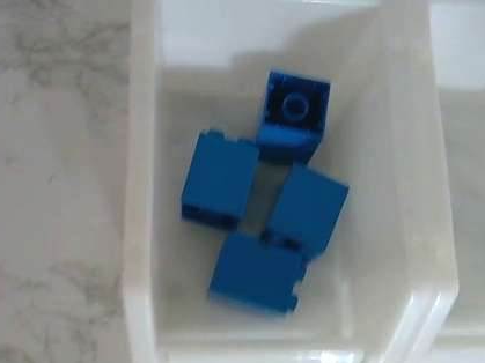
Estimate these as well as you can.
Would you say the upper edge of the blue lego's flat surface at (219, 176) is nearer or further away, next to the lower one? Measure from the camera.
further away

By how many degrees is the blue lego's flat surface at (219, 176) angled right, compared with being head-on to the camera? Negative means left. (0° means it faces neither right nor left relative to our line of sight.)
6

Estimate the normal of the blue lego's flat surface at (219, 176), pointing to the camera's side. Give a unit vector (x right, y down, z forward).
(0.14, -0.38, -0.91)

